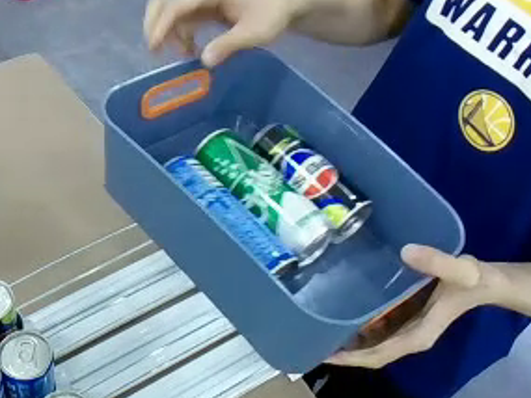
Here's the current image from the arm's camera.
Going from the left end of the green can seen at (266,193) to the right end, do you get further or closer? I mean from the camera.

closer

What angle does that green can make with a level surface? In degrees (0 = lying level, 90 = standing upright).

3 degrees

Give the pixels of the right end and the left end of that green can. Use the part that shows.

(323,252) and (207,136)

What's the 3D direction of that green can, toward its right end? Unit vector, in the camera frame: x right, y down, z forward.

(0.63, 0.64, -0.44)

